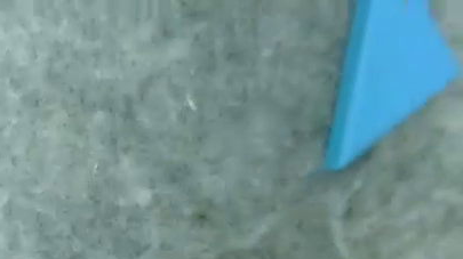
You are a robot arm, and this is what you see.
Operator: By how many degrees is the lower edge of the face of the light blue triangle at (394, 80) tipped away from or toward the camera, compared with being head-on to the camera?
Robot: 6 degrees toward
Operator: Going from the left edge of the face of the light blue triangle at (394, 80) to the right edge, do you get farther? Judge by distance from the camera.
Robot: Yes
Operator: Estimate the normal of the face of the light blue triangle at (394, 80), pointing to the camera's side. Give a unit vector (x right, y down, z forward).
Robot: (0.28, -0.04, -0.96)
